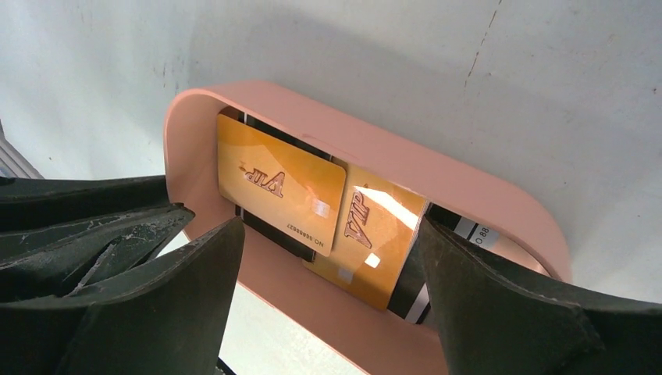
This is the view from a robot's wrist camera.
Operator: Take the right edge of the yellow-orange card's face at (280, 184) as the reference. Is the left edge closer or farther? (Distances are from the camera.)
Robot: farther
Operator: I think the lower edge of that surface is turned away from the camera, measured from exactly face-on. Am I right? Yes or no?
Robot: yes
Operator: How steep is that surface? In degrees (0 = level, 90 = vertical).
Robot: 1 degree
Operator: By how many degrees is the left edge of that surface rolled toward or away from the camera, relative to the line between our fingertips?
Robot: away by 30 degrees
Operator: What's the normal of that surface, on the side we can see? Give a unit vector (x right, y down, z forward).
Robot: (-0.51, 0.39, -0.77)
